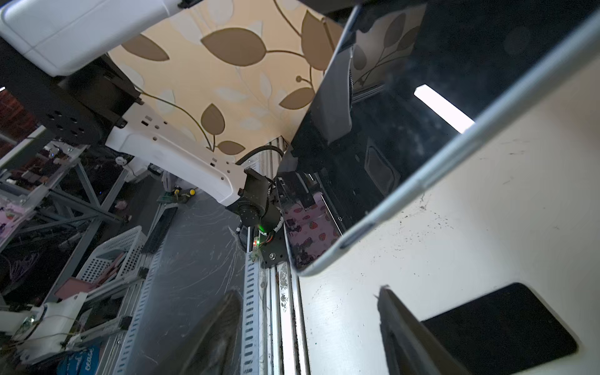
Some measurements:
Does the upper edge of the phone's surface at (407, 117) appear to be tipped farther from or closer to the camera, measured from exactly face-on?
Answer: farther
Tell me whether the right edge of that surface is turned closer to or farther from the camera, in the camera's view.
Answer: closer
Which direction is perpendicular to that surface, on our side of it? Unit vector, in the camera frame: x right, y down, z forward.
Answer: [-0.89, -0.09, -0.46]
